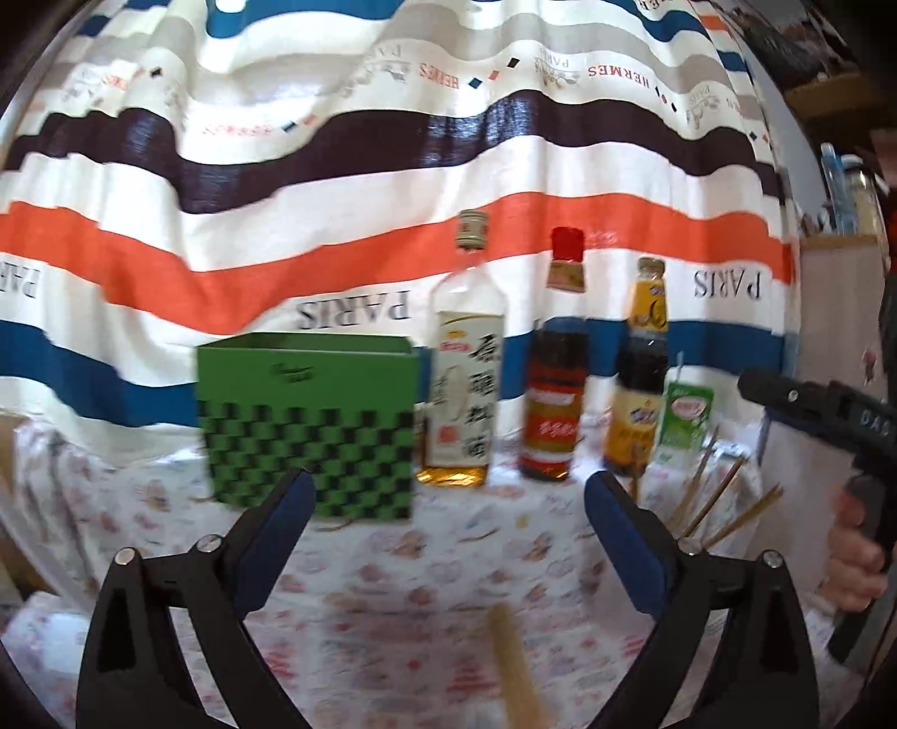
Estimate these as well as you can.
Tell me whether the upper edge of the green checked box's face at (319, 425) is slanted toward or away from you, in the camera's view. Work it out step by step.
Normal (right, down, forward): [0.17, 0.18, -0.97]
Result: Toward me

